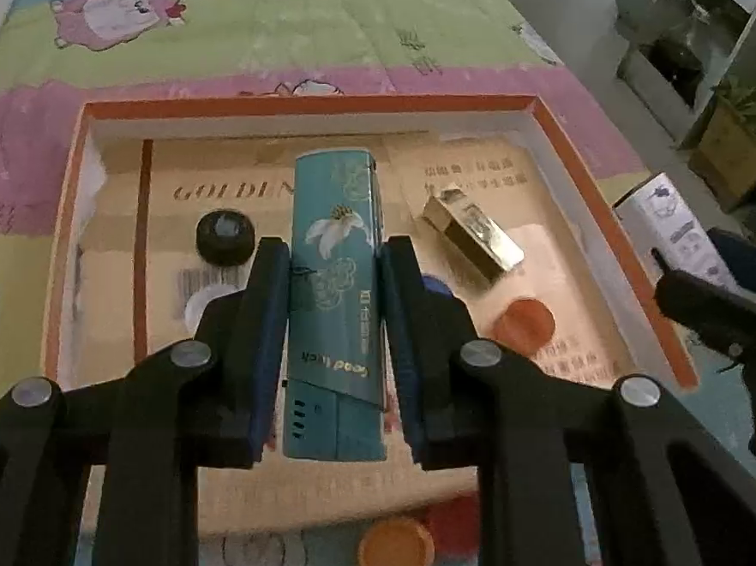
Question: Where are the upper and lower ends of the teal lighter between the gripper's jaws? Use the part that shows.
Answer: 332,149 and 333,461

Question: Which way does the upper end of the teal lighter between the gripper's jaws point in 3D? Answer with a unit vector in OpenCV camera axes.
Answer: x=-0.04, y=-0.95, z=0.30

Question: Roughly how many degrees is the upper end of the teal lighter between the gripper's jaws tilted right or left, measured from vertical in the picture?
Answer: 0 deg

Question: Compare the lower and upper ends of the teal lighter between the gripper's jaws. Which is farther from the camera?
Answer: the upper end

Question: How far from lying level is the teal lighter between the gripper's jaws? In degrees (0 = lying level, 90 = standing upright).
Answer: 13 deg

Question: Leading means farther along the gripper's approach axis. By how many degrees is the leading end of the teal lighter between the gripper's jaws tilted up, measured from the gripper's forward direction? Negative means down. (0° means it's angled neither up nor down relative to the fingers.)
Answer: 39

